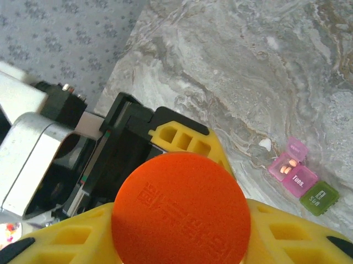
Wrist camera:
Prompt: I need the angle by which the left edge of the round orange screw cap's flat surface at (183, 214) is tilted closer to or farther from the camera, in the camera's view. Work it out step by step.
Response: Normal (right, down, forward): [-0.04, -0.11, -0.99]
Result: 0°

